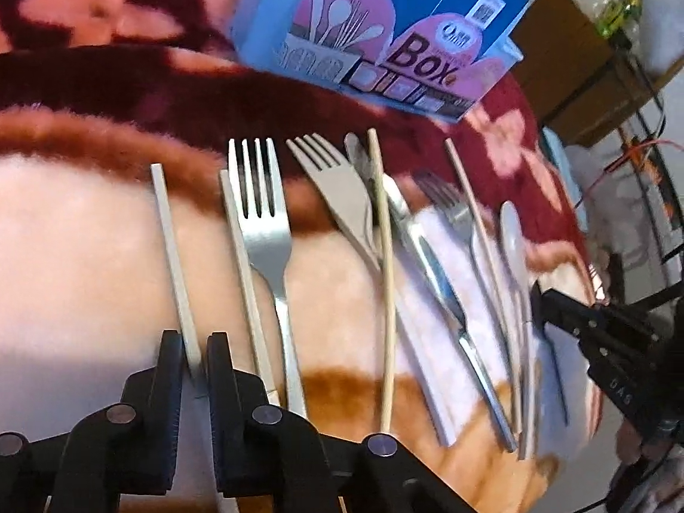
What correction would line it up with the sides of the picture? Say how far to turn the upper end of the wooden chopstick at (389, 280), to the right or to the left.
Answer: turn it 3 degrees right
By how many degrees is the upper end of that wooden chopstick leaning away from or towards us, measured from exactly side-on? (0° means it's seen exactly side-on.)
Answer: 13 degrees away
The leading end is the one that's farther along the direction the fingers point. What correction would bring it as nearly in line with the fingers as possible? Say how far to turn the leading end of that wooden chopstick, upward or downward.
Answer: turn it 58 degrees down
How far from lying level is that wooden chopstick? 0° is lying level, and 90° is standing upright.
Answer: 4 degrees
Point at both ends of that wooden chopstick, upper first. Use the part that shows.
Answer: (370, 128) and (385, 433)
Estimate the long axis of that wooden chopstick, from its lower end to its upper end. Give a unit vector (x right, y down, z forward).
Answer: [-0.04, -0.96, 0.26]
